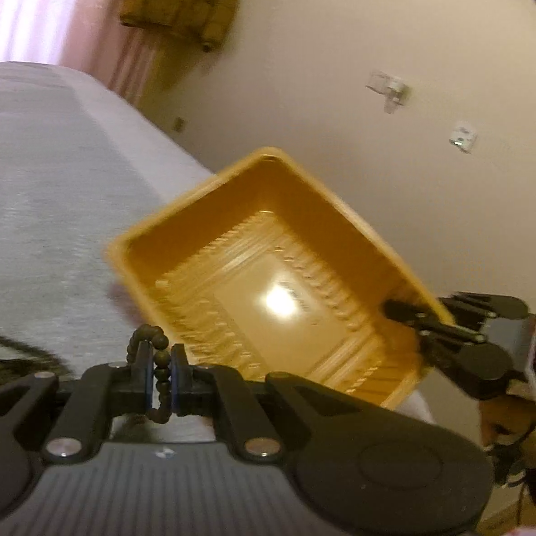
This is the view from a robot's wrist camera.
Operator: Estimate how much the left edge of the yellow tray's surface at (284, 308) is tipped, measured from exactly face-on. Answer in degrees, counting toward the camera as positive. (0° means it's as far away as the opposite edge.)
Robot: 7
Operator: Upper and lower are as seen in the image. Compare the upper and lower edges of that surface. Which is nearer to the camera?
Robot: The lower edge.
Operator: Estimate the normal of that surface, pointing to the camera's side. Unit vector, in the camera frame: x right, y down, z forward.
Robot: (0.06, -0.48, -0.88)
